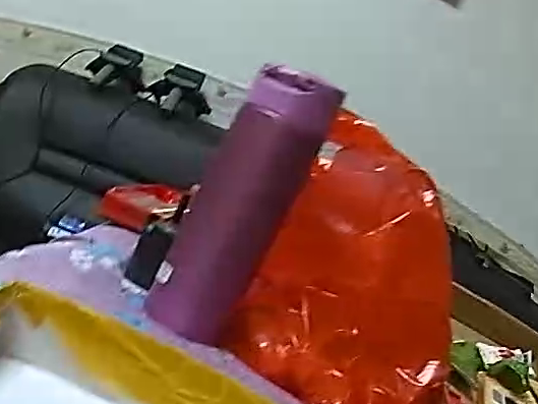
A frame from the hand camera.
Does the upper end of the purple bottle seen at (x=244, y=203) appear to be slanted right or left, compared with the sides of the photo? Right
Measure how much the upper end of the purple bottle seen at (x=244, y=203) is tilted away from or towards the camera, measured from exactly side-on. Away by 1°
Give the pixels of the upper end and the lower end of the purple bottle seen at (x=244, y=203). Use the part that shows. (x=309, y=71) and (x=178, y=336)
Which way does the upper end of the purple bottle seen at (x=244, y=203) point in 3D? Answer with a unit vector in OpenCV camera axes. x=0.45, y=-0.89, z=0.04
